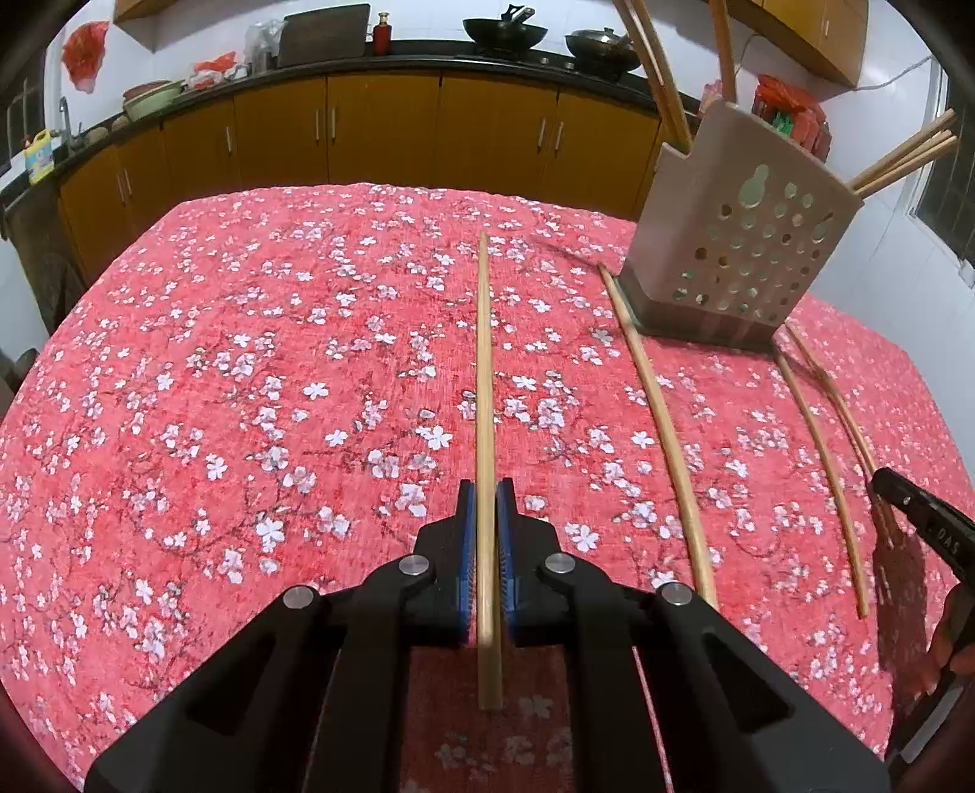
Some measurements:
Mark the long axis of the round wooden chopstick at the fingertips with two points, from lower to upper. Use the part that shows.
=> (490, 710) and (482, 232)
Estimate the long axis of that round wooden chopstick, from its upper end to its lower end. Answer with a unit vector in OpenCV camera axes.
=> x=0.02, y=0.76, z=-0.65
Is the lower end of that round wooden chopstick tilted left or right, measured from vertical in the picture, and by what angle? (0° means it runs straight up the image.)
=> right by 1 deg
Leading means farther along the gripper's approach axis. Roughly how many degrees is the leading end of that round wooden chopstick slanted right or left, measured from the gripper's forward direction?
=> left by 1 deg
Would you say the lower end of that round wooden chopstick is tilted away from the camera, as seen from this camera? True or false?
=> false
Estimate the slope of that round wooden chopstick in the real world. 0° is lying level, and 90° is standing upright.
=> 2 deg
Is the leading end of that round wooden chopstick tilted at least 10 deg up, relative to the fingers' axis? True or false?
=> true
